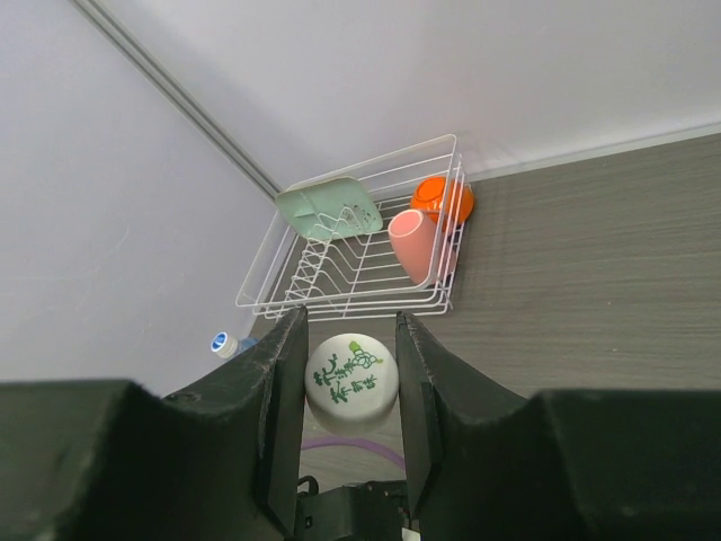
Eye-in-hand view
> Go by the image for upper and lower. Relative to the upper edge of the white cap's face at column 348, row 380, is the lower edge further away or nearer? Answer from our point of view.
nearer
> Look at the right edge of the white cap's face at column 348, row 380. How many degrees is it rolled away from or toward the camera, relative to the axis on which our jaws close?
2° away
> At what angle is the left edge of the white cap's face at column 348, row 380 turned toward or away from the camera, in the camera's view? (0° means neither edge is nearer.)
1° toward
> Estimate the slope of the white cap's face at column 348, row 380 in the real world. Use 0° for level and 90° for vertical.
34°
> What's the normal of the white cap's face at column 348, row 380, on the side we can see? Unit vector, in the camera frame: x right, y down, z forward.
[0.04, -0.64, -0.77]
